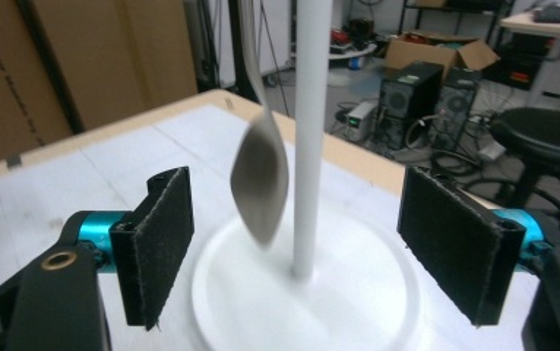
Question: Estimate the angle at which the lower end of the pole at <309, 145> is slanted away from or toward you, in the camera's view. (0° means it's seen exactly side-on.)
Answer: away by 36°

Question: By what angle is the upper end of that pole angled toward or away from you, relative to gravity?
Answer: toward by 2°

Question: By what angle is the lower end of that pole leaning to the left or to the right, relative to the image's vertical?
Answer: left by 3°

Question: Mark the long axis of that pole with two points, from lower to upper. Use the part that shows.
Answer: <302, 280> and <316, 0>

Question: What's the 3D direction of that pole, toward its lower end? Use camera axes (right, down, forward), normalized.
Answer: [0.01, 0.81, 0.58]

